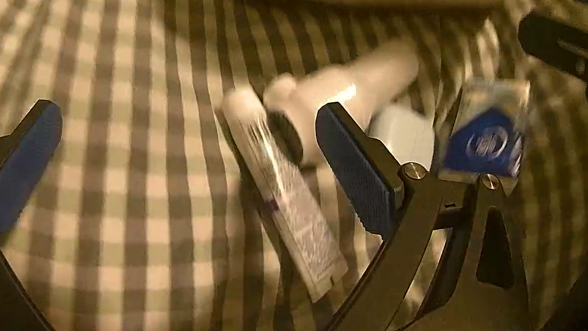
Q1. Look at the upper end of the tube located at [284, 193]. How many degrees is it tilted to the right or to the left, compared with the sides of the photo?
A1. left by 27 degrees

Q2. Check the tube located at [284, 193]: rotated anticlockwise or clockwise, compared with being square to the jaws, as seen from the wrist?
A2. anticlockwise

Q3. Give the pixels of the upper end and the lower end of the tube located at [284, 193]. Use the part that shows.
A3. [231, 90] and [334, 292]

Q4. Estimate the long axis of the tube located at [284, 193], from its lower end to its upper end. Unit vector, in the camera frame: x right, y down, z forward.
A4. x=-0.47, y=-0.88, z=-0.06

